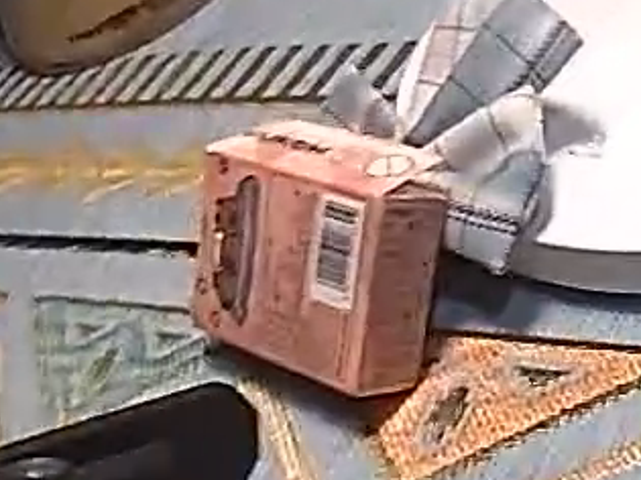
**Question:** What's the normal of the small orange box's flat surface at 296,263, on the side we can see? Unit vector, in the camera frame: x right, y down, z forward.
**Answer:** [-0.73, 0.05, -0.68]

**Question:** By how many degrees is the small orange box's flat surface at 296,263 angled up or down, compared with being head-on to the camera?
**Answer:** 6° down

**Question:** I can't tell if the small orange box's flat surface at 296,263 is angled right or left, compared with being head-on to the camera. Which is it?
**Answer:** left

